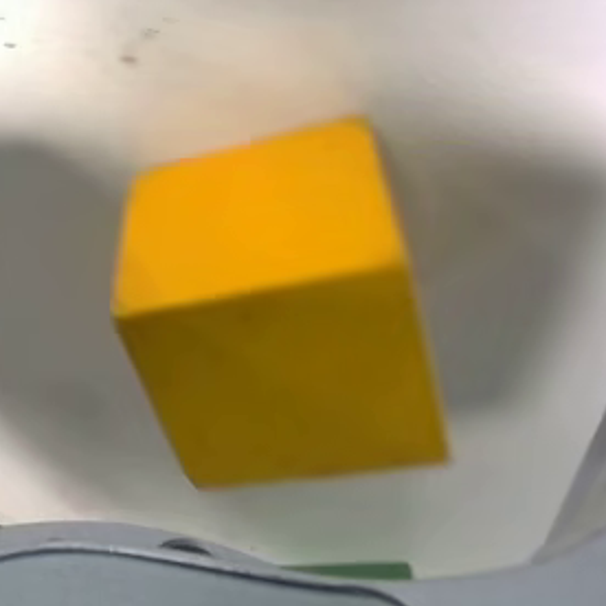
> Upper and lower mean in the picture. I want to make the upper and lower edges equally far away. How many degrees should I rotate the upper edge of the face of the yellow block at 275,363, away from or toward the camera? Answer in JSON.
{"turn": "away", "degrees": 41}
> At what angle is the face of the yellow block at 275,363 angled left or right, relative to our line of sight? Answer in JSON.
{"direction": "right", "degrees": 3}
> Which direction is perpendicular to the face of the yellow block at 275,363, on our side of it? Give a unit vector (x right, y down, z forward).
x=0.06, y=0.61, z=-0.79
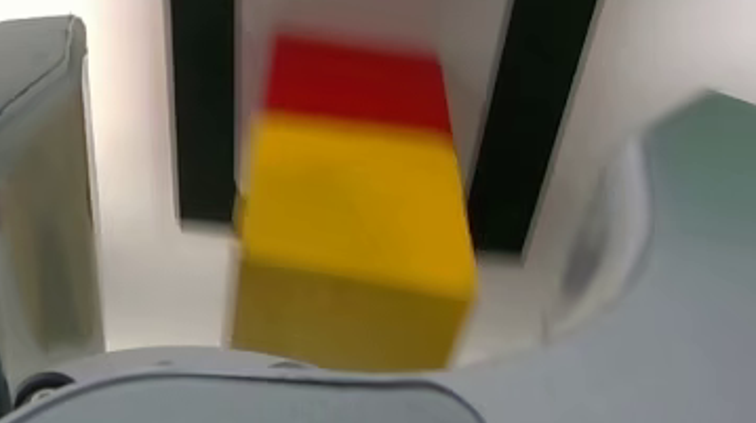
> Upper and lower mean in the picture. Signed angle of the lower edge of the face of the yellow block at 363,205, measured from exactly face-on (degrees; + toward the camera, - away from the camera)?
51
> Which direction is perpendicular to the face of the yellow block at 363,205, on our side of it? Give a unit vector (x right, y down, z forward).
x=0.19, y=-0.76, z=-0.62
